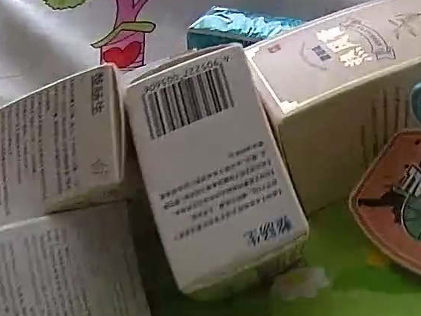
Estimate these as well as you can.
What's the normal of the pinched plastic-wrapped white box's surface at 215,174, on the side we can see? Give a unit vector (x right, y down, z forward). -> [-0.12, -0.36, -0.93]
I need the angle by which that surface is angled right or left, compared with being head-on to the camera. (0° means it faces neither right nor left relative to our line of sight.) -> Left by 7 degrees.
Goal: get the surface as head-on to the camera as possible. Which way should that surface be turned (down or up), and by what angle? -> Turn it down by 19 degrees.
